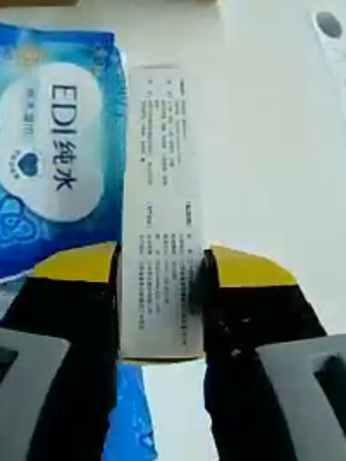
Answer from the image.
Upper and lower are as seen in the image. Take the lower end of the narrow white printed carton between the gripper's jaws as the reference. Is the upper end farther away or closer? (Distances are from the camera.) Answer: Farther away.
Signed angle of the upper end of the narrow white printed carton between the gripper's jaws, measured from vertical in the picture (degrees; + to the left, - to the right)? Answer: 0
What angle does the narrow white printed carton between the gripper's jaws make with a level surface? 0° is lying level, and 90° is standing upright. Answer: 13 deg.
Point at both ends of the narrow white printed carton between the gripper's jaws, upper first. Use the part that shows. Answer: 161,66 and 163,362
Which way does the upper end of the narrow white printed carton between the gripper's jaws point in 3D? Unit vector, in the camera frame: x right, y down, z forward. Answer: [-0.02, -0.95, 0.30]
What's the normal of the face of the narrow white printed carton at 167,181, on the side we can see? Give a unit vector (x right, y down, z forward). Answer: [0.00, -0.29, -0.96]
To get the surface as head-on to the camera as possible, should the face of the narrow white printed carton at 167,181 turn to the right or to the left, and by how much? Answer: Turn it 1 deg right.
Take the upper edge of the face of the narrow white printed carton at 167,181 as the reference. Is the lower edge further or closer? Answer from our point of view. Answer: Closer.
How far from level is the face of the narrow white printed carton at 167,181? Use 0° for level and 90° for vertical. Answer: 22 deg.
